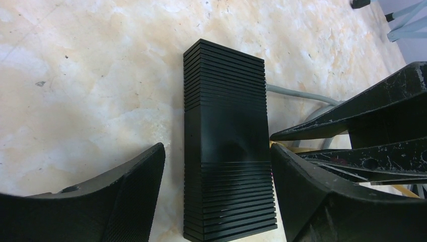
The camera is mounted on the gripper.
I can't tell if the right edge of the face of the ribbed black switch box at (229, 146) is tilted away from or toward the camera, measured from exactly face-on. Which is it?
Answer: Away.
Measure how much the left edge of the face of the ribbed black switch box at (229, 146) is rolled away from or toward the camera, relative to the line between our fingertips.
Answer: 31° toward.
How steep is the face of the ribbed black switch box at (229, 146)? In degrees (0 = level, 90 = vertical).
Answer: 2°.
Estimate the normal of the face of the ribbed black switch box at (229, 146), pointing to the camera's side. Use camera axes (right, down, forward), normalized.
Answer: (0.50, -0.18, -0.85)
